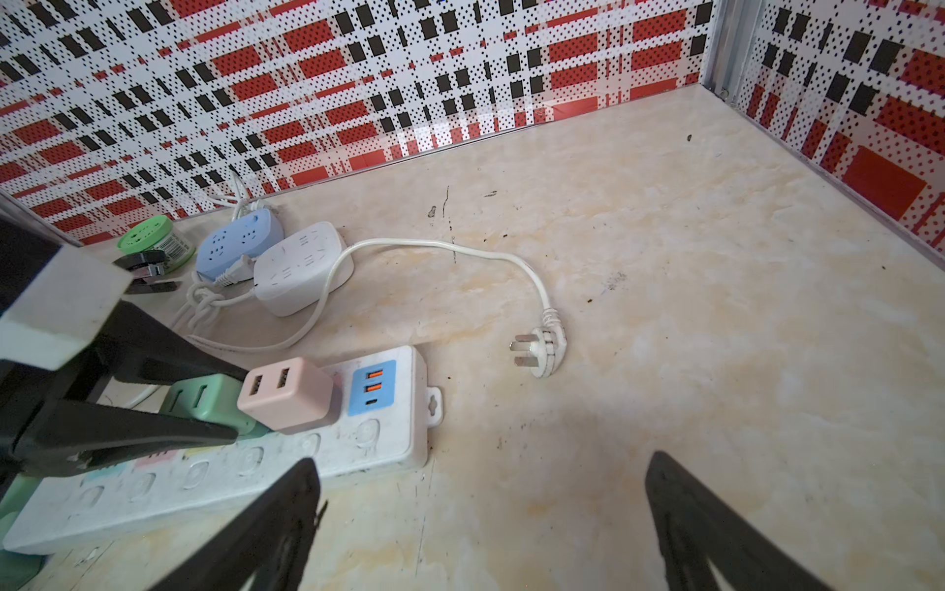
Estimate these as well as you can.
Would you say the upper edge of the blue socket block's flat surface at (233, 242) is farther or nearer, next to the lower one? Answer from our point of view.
farther
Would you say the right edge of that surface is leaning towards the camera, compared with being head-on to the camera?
yes
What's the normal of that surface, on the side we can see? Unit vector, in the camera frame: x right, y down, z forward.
(-0.24, -0.63, -0.74)
